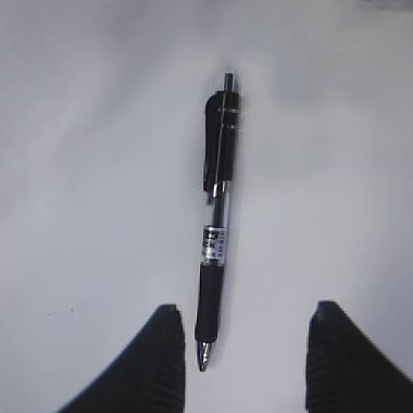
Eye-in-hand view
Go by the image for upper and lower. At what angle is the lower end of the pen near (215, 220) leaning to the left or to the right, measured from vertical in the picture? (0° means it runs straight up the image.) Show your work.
Ends: lower (204, 371); upper (226, 72)
Result: 4° to the left
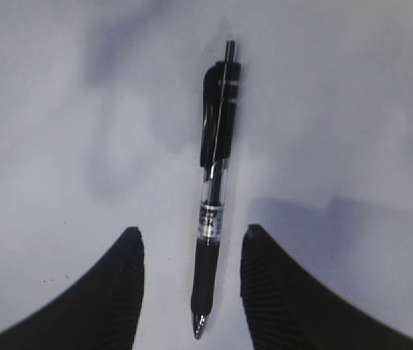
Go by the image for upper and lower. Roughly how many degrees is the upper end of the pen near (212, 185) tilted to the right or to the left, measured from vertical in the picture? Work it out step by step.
Ends: upper (225, 40); lower (199, 339)
Result: 5° to the right
